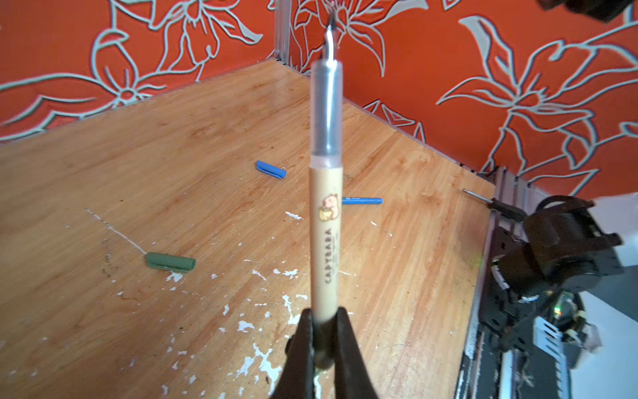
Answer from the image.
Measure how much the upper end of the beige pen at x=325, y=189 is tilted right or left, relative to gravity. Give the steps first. Ends: upper x=327, y=8; lower x=324, y=368
Axis, lower to upper (right, down, forward): (0.00, -0.96, -0.27)
Up: (0.16, -0.61, -0.78)
Result: left by 20°
